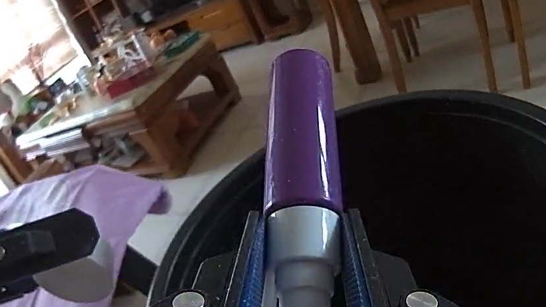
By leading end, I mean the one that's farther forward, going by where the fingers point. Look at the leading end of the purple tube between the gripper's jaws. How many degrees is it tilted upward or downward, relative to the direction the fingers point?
30° up
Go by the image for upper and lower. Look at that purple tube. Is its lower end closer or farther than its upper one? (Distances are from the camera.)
closer
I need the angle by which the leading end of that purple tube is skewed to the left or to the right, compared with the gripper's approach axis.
2° right
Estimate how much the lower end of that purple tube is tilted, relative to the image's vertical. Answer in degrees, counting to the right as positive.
-1
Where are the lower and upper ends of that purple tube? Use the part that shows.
(300, 216) and (304, 48)
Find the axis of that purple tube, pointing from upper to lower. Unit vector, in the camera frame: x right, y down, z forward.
(-0.07, 0.74, -0.67)
